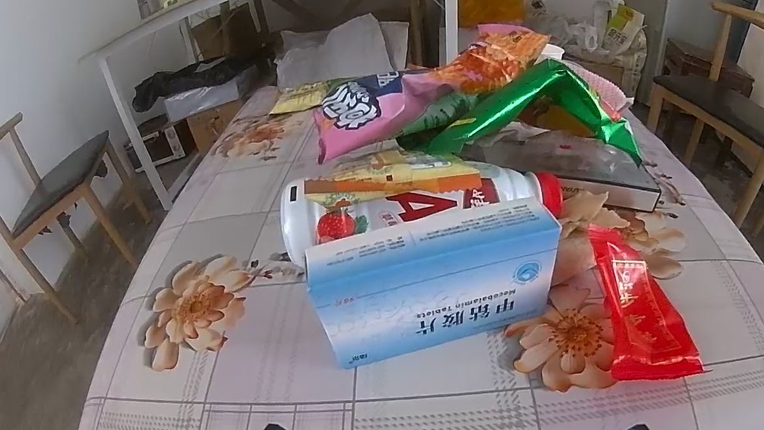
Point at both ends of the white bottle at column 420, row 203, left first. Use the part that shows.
column 283, row 239 and column 560, row 179

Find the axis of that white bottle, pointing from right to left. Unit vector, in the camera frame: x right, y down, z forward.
(-0.97, 0.22, -0.07)

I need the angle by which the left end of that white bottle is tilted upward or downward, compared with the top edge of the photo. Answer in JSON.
{"direction": "down", "degrees": 12}

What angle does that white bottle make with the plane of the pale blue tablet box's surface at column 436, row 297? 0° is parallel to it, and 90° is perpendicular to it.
0°

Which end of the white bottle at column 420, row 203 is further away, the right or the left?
Right

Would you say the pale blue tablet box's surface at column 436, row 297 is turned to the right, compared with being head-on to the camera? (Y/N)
Y

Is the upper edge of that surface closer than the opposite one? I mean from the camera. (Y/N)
Y

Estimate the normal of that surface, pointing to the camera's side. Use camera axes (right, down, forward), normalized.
(0.18, 0.53, -0.83)

